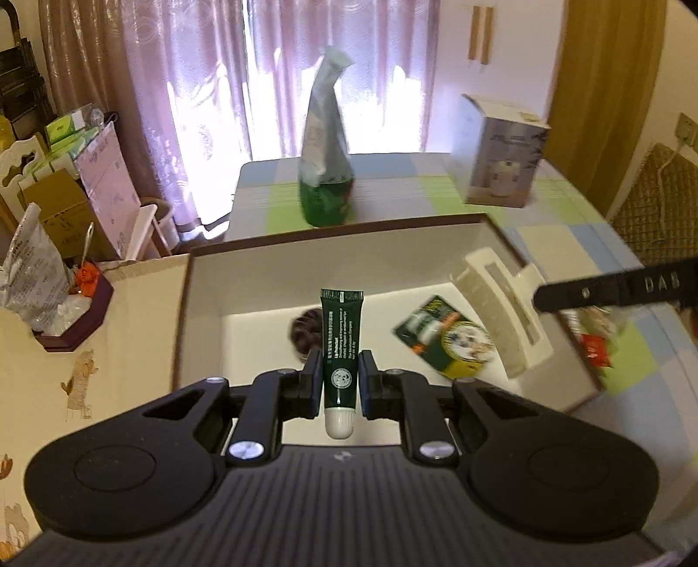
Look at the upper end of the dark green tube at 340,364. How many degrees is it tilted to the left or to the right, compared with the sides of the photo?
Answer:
0 degrees
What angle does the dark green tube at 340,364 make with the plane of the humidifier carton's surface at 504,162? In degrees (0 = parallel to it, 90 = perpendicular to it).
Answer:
60 degrees
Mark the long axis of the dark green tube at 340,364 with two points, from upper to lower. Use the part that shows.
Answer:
341,289 and 340,439
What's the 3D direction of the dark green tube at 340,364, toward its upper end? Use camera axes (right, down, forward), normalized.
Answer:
(0.00, -0.98, 0.20)
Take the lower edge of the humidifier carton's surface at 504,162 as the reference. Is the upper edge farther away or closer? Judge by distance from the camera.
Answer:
closer
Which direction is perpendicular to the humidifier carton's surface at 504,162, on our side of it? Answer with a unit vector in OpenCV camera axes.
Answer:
(0.00, 0.75, -0.66)
